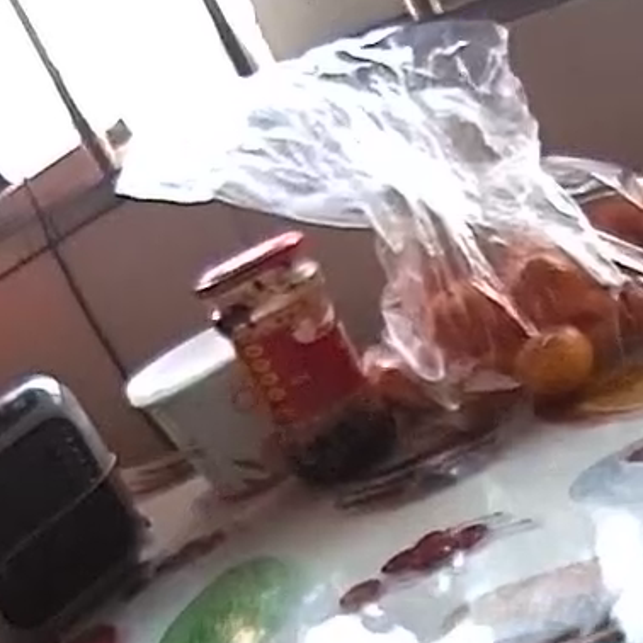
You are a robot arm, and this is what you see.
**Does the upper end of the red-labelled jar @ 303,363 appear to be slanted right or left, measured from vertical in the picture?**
Left

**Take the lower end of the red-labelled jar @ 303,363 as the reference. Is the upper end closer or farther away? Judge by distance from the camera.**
Closer

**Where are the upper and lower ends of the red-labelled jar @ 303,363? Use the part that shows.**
247,247 and 360,478

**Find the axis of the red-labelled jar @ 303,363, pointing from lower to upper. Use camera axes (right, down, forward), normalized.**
x=-0.42, y=-0.88, z=-0.20

